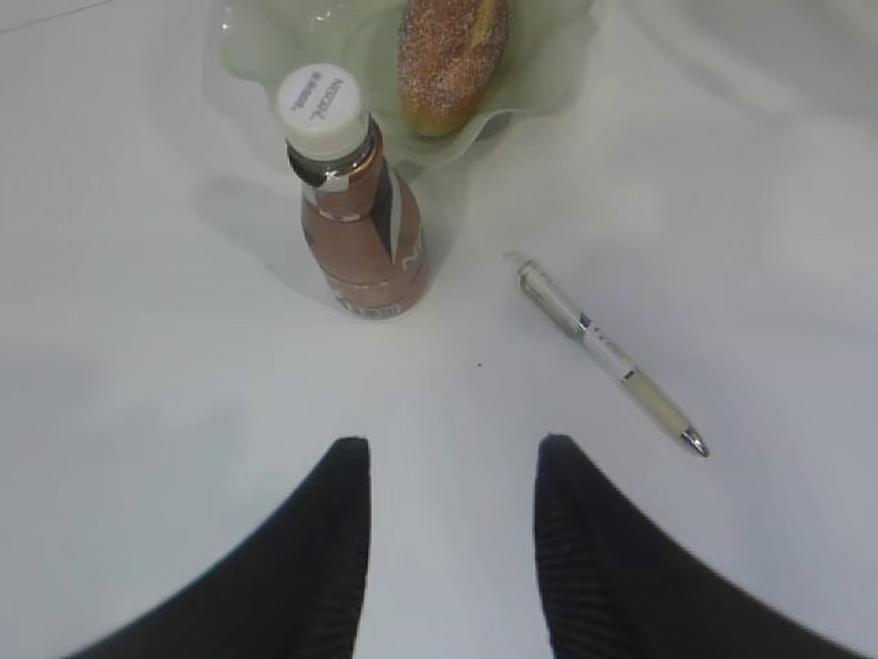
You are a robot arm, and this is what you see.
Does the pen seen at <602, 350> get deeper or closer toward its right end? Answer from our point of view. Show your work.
Ends: right <709, 454>; left <506, 255>
Axis, left to right (right, down, forward): (0.63, 0.70, -0.33)
Result: Closer.
